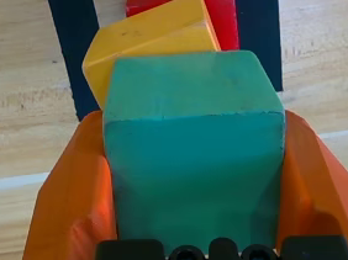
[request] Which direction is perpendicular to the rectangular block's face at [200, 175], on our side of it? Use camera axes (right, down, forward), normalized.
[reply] x=0.03, y=0.45, z=-0.89
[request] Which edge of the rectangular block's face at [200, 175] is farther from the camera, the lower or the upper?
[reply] Lower
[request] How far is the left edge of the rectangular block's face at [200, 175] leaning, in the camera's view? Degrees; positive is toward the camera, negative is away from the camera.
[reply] 5
